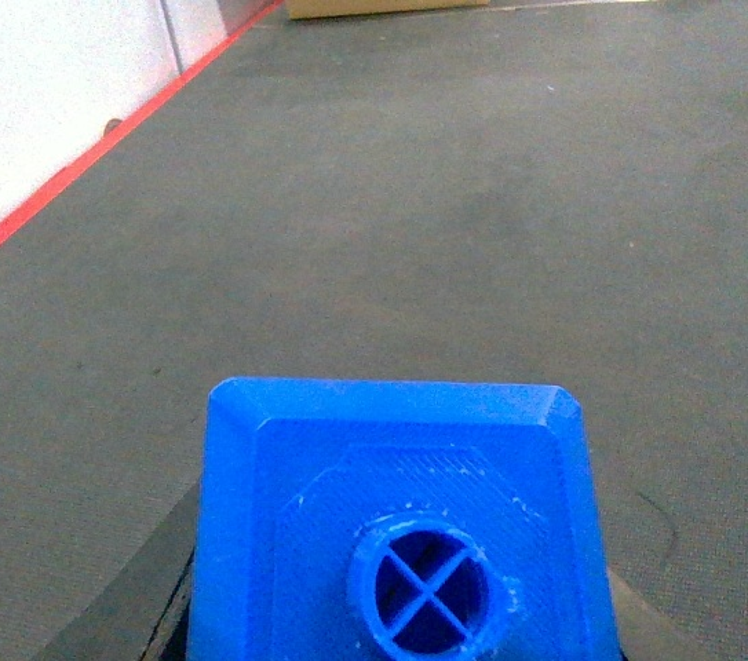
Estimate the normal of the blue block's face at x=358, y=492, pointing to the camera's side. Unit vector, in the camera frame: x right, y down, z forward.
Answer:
x=0.13, y=-0.24, z=-0.96
